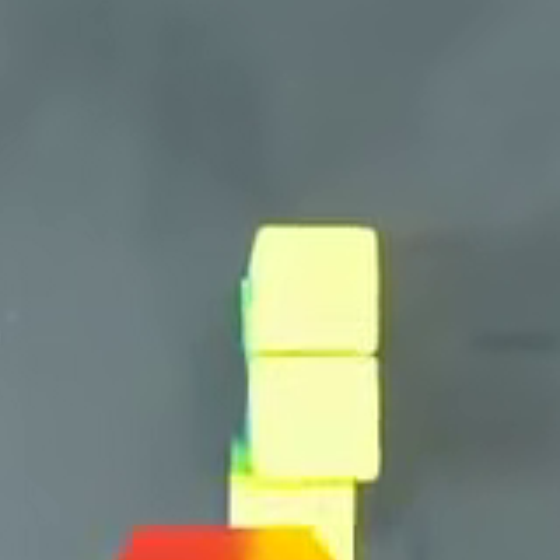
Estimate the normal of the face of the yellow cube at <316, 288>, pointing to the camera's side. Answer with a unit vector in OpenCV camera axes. (0.04, -0.13, -0.99)
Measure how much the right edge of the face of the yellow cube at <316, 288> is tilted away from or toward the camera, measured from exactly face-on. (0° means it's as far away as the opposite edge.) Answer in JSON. {"direction": "away", "degrees": 5}
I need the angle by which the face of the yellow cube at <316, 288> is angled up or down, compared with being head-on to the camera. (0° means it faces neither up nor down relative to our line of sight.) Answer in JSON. {"direction": "up", "degrees": 7}
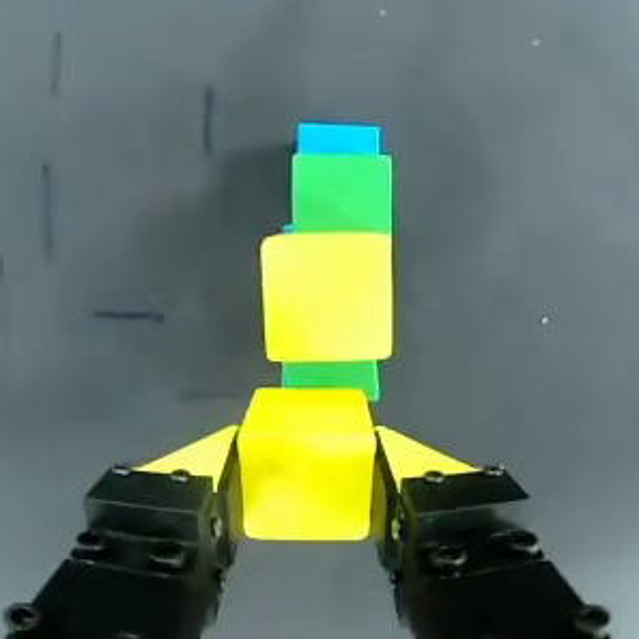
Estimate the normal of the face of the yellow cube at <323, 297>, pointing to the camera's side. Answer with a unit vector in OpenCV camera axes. (0.01, 0.23, -0.97)
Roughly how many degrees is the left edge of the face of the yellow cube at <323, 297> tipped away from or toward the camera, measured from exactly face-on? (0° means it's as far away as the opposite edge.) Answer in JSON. {"direction": "toward", "degrees": 1}
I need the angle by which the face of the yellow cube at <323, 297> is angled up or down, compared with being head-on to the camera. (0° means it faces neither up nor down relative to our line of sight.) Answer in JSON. {"direction": "down", "degrees": 11}
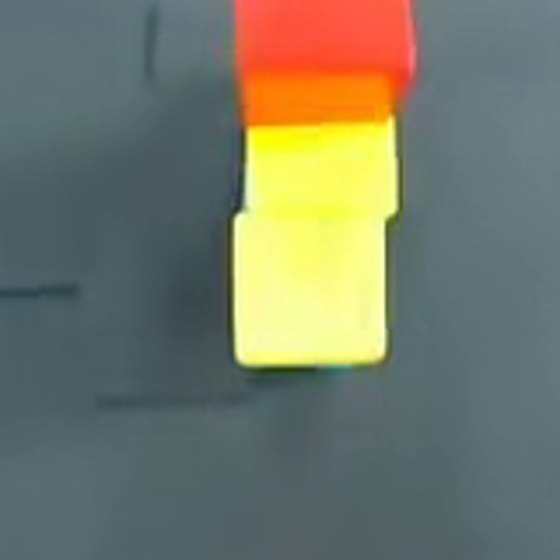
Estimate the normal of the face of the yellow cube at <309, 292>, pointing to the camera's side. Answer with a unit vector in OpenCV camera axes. (0.04, -0.16, -0.99)
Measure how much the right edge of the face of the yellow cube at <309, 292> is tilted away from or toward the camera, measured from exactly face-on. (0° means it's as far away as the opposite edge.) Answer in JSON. {"direction": "away", "degrees": 5}
